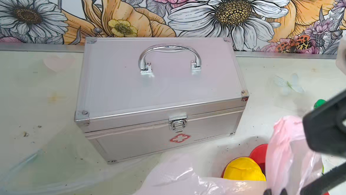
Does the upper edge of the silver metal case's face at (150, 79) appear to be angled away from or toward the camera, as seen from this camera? away from the camera
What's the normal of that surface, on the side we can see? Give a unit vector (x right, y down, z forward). (-0.06, -0.51, -0.86)
